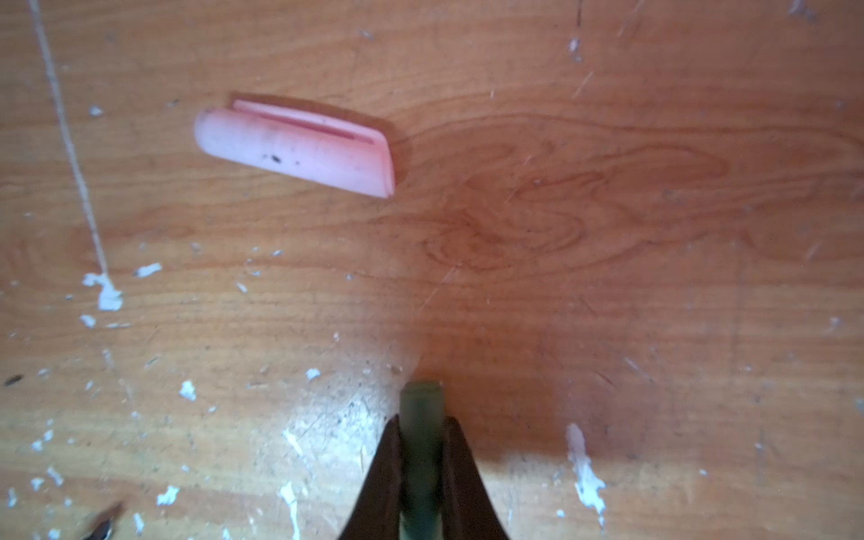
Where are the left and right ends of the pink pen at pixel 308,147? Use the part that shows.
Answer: 194,122 and 398,167
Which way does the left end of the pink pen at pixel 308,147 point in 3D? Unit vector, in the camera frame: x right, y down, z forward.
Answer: [-0.97, -0.23, 0.04]
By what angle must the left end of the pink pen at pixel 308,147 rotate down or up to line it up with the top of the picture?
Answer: Turn it 13° down
